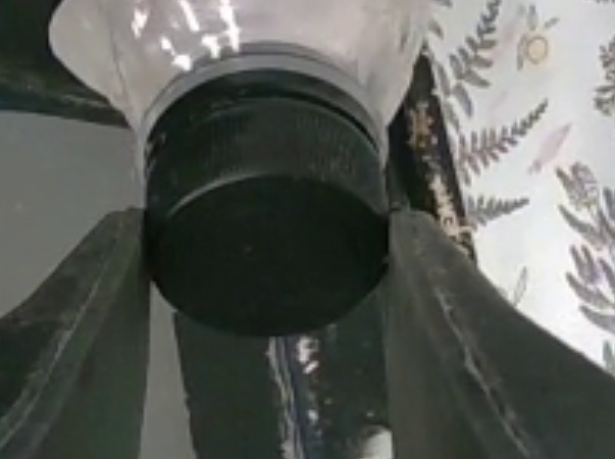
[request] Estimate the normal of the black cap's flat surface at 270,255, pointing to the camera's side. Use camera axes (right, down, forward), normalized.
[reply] x=0.02, y=0.66, z=-0.75
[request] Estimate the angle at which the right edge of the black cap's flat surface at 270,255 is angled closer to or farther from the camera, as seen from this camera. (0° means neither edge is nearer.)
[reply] 0°
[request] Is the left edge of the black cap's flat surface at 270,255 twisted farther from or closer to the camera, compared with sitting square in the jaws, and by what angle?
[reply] 0°
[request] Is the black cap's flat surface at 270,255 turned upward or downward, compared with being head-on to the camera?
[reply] Down
